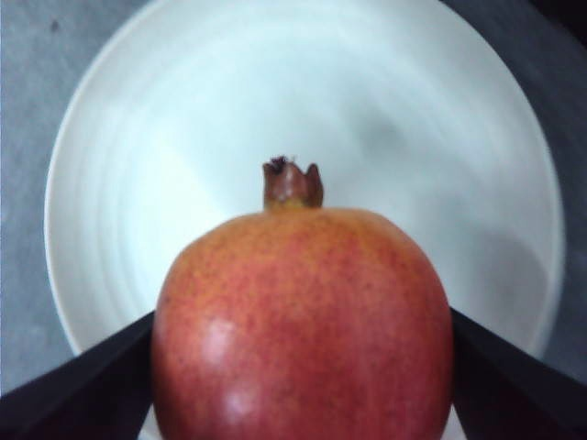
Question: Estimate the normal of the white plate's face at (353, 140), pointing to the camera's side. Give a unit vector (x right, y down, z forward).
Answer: [-0.19, 0.07, -0.98]

